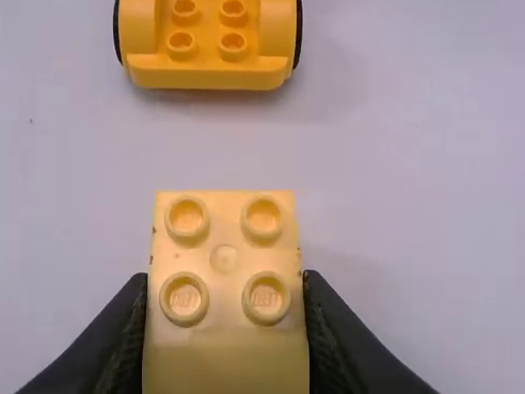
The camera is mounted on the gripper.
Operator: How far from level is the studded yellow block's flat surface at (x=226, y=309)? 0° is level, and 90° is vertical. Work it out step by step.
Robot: Normal (right, down, forward): (0.10, -0.32, -0.94)
Up: (0.08, -0.43, -0.90)
Result: 7°
